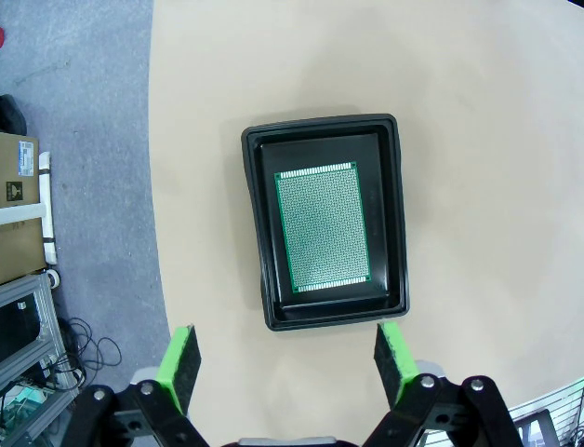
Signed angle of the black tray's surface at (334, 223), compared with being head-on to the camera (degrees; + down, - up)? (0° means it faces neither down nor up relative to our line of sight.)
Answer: 8
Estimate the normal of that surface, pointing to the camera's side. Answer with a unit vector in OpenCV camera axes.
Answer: x=-0.02, y=0.13, z=-0.99
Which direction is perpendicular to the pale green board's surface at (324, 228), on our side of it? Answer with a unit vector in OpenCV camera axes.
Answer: x=-0.02, y=0.13, z=-0.99
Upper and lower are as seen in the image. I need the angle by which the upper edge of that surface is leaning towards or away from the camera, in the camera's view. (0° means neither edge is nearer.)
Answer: towards by 9°
